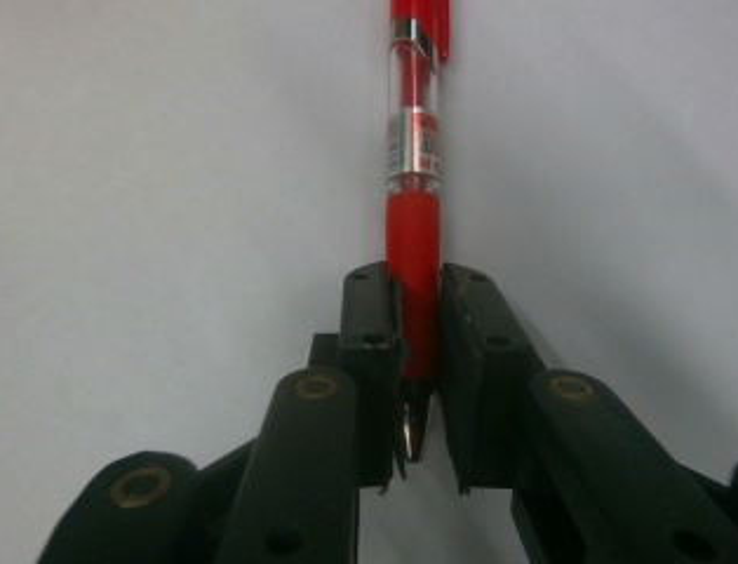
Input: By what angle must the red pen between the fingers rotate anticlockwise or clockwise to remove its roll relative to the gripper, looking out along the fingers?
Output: Turn it 2° clockwise.
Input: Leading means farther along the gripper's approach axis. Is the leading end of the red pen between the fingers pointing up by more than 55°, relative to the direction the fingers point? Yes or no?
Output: Yes.
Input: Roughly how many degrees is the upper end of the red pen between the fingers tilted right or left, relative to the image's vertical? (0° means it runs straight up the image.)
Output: 2° left.
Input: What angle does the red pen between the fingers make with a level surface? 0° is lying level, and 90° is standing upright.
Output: 7°.
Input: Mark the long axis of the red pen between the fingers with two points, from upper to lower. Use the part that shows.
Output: (408, 0) and (421, 461)
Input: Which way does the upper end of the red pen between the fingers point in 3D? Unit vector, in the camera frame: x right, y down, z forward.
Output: (-0.02, -1.00, 0.07)
